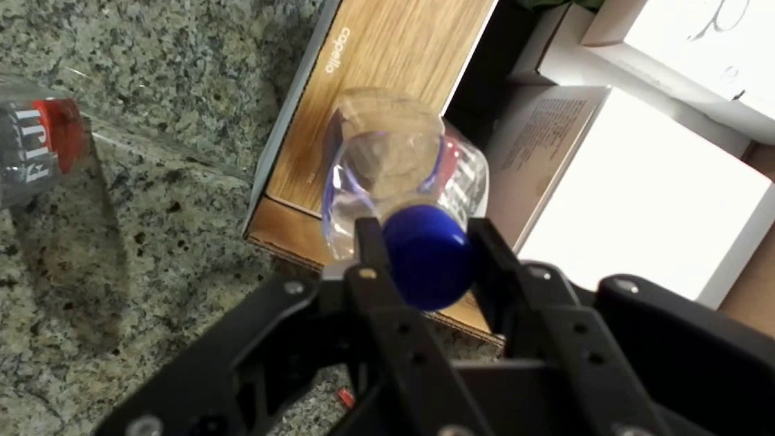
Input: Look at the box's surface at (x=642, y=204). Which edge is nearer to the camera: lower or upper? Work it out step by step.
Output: Normal (right, down, forward): [0.23, 0.24, -0.94]
Result: the upper edge
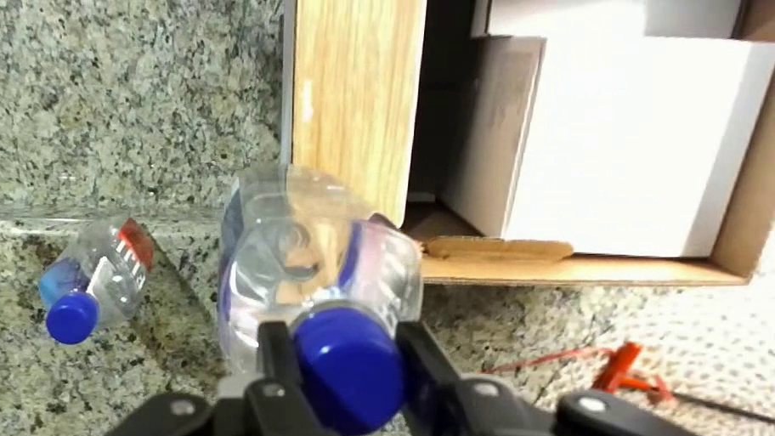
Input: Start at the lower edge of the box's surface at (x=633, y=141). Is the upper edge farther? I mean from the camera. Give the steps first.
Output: Normal (right, down, forward): [0.21, 0.24, -0.95]
Result: no
